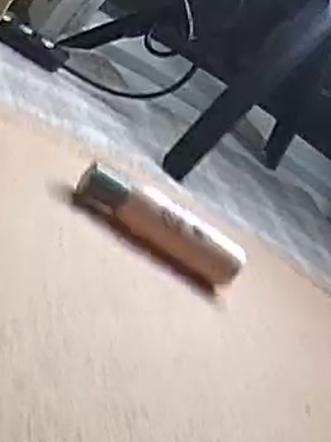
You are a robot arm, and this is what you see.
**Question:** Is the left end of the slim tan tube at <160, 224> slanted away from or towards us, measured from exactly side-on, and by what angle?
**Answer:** towards us by 15°

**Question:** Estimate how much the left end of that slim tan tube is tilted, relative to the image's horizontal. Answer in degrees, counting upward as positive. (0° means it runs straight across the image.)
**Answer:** 32

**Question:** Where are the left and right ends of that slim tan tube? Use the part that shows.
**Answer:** <81, 177> and <237, 275>

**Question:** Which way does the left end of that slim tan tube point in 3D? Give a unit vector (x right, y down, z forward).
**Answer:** (-0.81, -0.53, -0.25)

